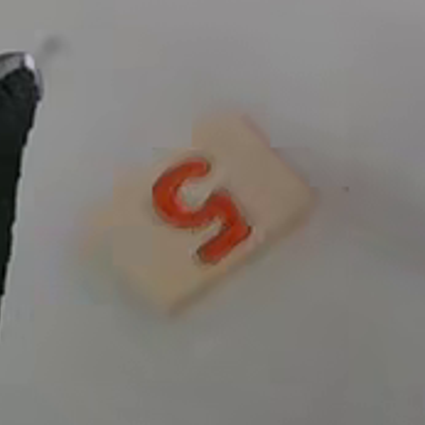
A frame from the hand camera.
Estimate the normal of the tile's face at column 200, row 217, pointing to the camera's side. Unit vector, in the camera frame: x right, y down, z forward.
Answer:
(-0.11, -0.56, -0.82)
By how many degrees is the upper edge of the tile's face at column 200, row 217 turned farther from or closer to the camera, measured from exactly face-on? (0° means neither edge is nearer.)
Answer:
farther by 34°
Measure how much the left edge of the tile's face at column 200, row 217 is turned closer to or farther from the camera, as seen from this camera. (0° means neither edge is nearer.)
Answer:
farther by 8°
